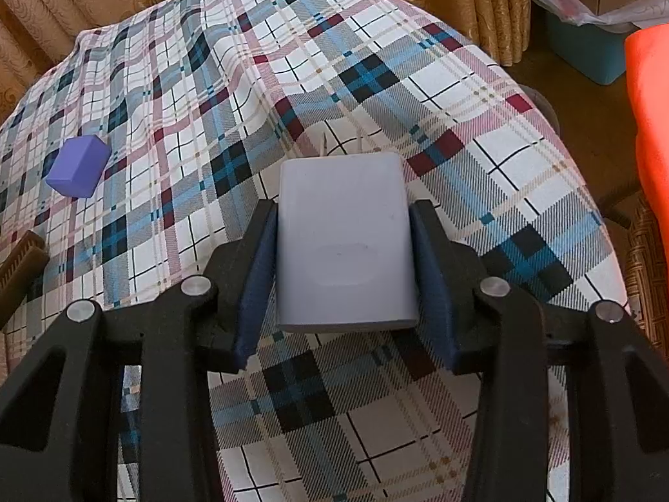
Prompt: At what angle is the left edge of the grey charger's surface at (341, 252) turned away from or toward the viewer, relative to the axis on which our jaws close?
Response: 6 deg away

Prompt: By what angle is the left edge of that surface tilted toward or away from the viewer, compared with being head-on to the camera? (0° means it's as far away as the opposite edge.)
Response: 6 deg away

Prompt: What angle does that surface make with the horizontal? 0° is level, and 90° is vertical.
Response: 16 deg

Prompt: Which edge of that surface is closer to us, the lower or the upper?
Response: lower

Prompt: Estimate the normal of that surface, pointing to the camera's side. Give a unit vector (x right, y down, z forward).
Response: x=-0.11, y=-0.22, z=-0.97

